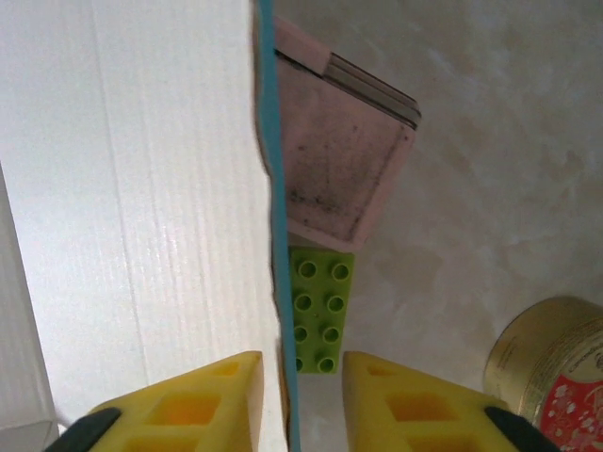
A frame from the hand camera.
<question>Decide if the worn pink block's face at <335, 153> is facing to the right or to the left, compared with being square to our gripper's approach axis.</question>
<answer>right</answer>
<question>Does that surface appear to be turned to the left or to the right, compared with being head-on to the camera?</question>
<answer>right</answer>
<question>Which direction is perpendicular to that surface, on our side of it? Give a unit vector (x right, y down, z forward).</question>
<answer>x=0.21, y=0.20, z=-0.96</answer>
